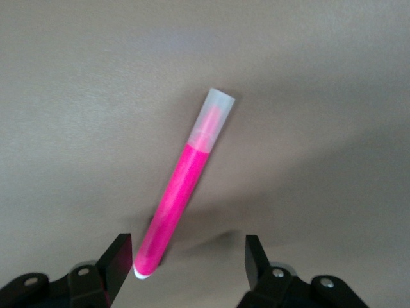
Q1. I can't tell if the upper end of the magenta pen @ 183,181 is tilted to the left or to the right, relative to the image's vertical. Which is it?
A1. right

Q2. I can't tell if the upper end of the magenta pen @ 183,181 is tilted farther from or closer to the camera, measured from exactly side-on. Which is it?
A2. closer

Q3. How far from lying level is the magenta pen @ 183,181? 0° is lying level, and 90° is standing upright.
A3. 2°

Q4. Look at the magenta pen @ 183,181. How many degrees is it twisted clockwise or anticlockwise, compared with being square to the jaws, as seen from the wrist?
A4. clockwise by 25°

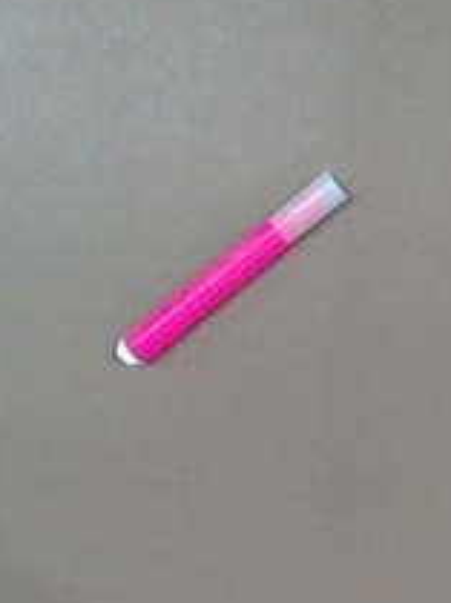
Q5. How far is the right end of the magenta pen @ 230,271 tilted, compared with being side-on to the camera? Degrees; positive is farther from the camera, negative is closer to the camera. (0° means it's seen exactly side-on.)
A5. -9

